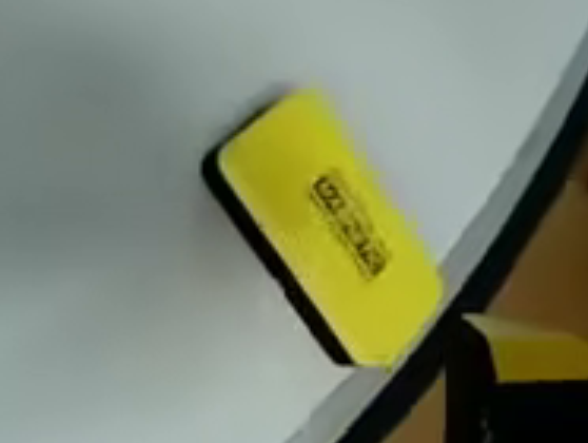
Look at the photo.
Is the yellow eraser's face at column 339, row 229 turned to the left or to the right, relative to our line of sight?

To the right.

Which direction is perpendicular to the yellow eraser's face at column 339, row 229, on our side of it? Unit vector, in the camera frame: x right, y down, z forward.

x=0.46, y=-0.11, z=-0.88

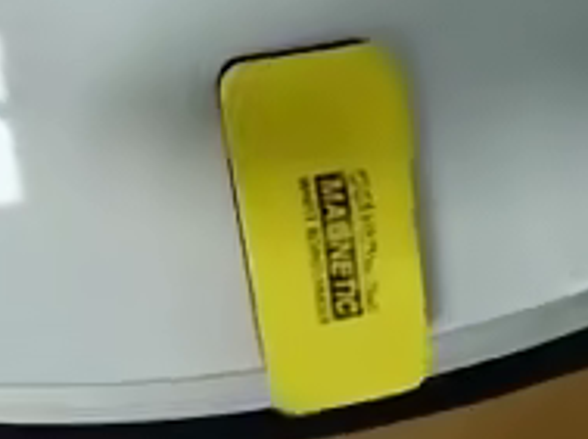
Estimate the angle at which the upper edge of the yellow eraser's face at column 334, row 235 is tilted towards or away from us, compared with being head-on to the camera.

Towards us by 21°.

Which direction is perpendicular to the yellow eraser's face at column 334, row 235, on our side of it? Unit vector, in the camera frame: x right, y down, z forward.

x=0.10, y=0.33, z=-0.94

